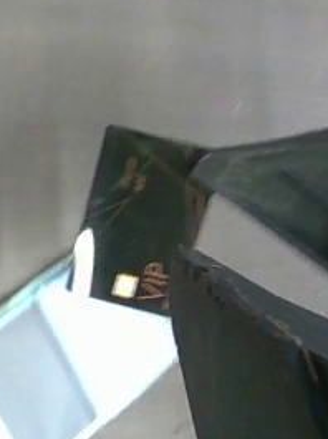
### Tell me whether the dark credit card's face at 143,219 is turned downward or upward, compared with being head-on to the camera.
down

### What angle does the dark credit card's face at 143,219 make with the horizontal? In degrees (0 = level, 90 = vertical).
38°

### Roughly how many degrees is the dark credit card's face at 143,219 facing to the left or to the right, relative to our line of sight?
4° right

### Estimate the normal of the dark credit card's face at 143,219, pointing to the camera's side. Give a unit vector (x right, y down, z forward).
(0.10, 0.27, -0.96)

